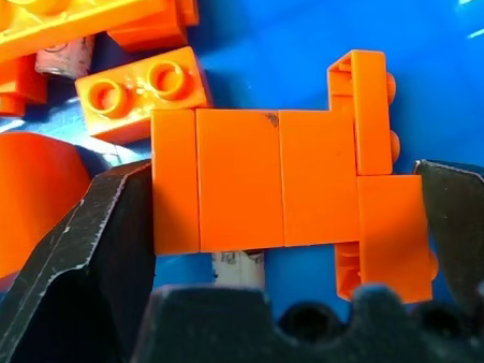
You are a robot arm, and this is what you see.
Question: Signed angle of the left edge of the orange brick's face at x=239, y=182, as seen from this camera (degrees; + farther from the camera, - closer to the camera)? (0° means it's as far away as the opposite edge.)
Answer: -5

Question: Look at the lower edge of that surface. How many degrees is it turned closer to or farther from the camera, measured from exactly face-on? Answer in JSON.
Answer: {"direction": "farther", "degrees": 1}

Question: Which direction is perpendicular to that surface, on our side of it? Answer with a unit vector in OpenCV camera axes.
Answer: x=0.10, y=0.01, z=-0.99

